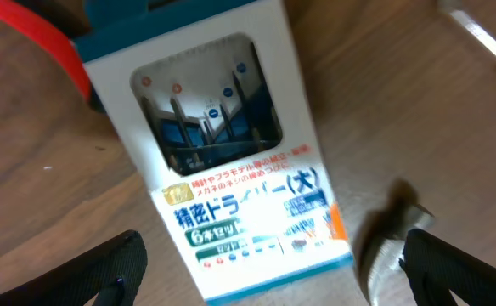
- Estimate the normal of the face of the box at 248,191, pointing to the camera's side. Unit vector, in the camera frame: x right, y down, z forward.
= [-0.04, 0.30, -0.95]
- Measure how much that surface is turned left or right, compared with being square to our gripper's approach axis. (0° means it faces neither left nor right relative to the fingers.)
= Right by 2°
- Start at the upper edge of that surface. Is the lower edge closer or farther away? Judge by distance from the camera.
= Farther away
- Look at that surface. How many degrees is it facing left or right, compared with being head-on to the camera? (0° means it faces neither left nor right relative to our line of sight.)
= Left by 2°
